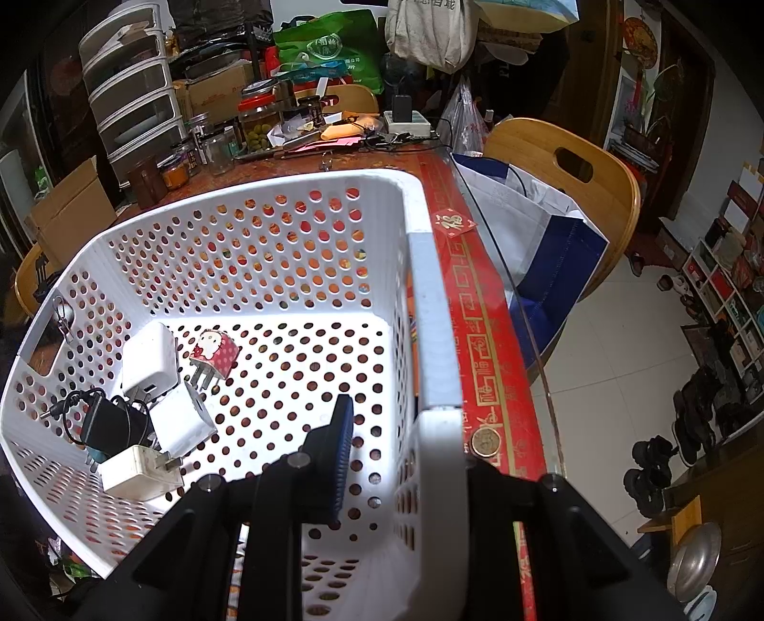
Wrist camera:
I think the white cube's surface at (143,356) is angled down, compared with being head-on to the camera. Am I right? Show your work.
Normal (right, down, forward): x=-0.05, y=-0.59, z=-0.80
Result: No
